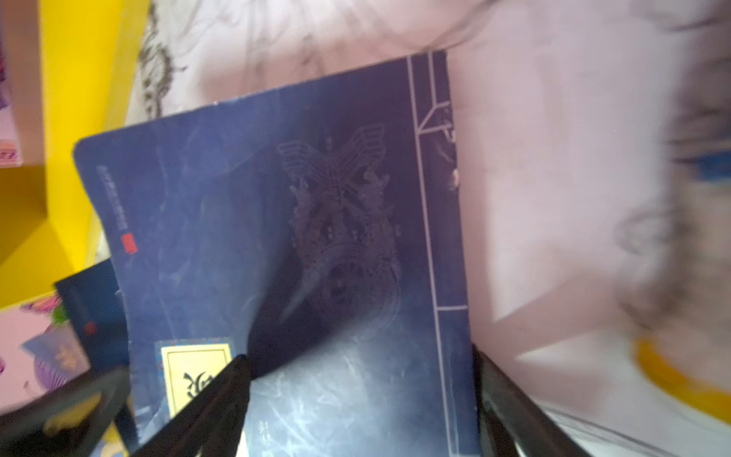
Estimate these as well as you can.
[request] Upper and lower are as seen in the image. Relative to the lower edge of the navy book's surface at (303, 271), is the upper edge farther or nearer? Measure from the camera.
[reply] Nearer
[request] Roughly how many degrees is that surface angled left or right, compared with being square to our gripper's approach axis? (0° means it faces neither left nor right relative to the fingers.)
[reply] Left by 12 degrees
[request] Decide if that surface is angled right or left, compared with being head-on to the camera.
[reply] Left
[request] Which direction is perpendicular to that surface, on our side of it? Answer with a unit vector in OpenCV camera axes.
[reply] (-0.17, 0.18, -0.97)
